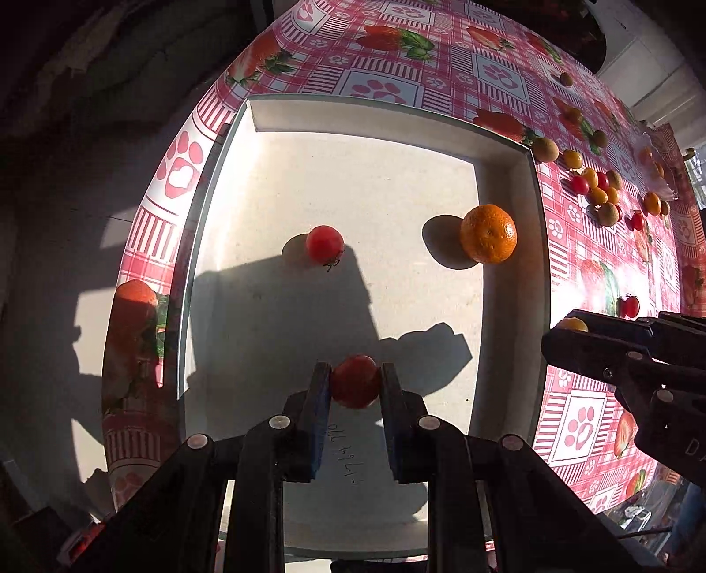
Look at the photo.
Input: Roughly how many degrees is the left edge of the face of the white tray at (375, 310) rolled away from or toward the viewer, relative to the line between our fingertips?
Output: 4 deg toward
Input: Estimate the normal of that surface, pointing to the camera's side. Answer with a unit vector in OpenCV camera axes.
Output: (0.07, -0.16, -0.99)
